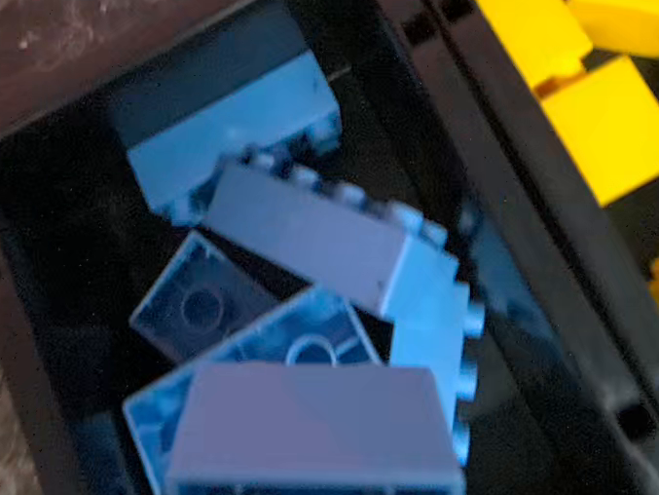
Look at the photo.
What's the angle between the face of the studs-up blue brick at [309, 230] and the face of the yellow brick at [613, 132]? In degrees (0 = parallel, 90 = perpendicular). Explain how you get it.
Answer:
Normal (right, down, forward): [-0.54, -0.15, -0.83]
Other normal: [-0.03, -0.10, -0.99]
Result: 31 degrees
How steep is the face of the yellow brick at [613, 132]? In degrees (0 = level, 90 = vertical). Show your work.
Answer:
Normal (right, down, forward): [-0.03, -0.10, -0.99]
Up: [-0.06, -0.07, -1.00]
Result: 2 degrees
